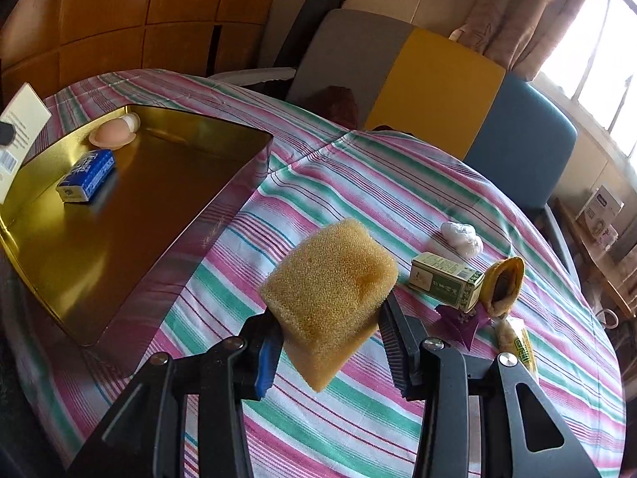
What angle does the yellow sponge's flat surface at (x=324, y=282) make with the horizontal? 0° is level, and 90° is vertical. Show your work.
Normal (right, down, forward): x=0.04, y=-0.45, z=-0.89
Up: x=0.25, y=-0.66, z=-0.70
Result: 20°.
